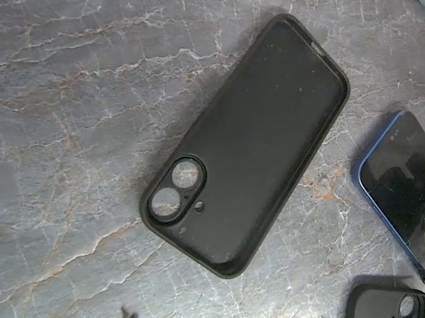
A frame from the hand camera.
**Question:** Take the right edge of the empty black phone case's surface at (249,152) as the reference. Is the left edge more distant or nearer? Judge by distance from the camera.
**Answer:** Nearer

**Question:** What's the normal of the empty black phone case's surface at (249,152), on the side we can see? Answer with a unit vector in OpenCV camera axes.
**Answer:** (0.29, 0.04, -0.96)

